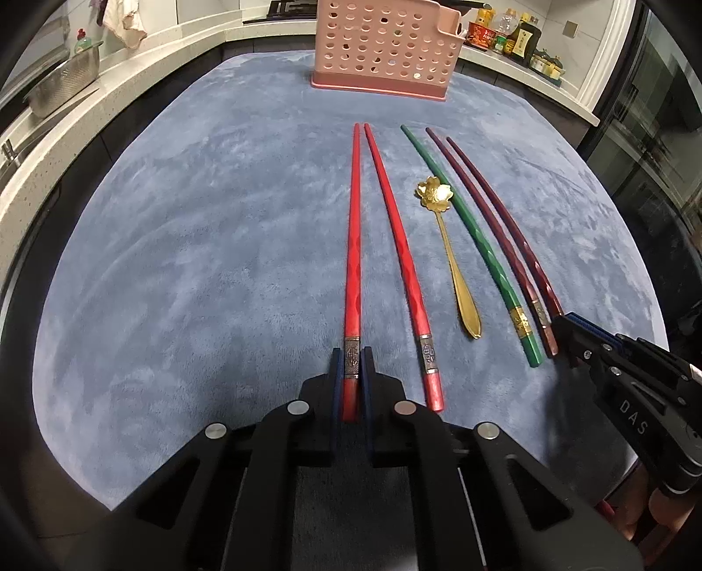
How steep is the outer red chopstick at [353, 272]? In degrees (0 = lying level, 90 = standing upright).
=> 0°
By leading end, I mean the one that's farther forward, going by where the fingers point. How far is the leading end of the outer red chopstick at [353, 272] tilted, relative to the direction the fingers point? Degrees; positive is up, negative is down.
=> 46
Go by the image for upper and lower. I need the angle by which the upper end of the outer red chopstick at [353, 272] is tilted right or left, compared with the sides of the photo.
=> 1° right
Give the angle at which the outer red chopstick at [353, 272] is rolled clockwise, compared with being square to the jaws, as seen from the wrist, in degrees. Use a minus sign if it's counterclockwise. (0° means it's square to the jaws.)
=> 2
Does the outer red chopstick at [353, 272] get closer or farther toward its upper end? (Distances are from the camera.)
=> Farther
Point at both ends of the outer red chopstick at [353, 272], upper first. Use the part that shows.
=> [356, 124] and [349, 421]
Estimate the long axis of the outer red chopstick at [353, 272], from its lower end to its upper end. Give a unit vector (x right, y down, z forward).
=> (0.03, -0.88, 0.47)
